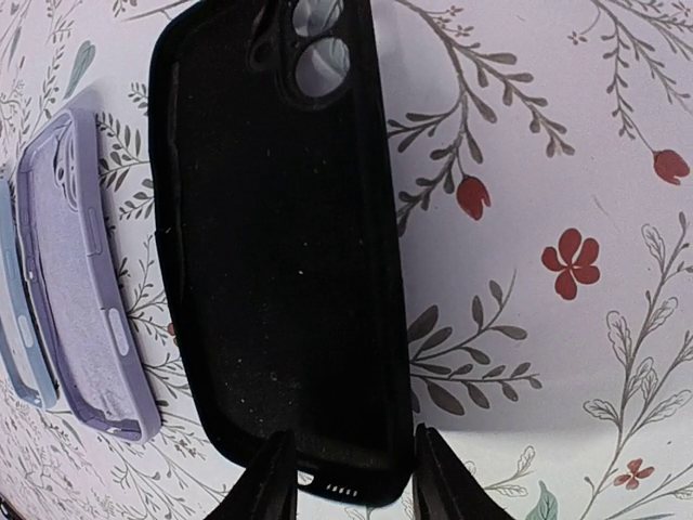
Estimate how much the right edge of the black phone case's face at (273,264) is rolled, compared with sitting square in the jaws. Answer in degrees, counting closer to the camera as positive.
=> 20
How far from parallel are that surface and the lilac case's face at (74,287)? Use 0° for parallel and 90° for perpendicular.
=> 3 degrees
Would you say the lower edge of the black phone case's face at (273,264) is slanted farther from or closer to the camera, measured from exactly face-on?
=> farther
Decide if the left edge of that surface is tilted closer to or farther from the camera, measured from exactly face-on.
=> farther
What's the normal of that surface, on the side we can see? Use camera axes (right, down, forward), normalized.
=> x=-0.35, y=0.16, z=-0.92
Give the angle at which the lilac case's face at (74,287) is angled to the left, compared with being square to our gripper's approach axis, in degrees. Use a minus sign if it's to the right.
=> 18
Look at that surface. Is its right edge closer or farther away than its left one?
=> closer
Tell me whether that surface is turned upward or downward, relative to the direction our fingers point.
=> up
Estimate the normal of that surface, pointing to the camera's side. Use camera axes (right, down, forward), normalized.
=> x=-0.31, y=0.16, z=-0.94
